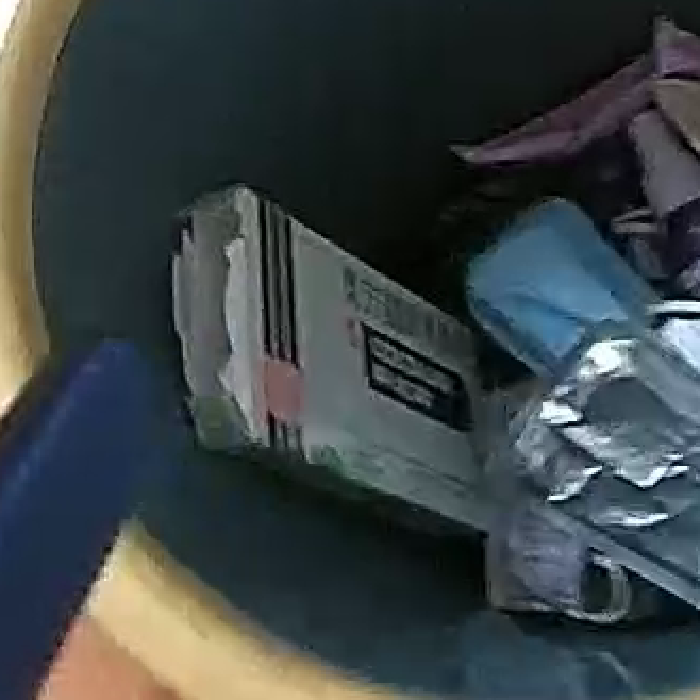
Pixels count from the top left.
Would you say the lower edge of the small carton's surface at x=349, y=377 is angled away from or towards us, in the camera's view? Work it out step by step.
Normal (right, down, forward): x=0.83, y=-0.24, z=-0.50
Result: towards us
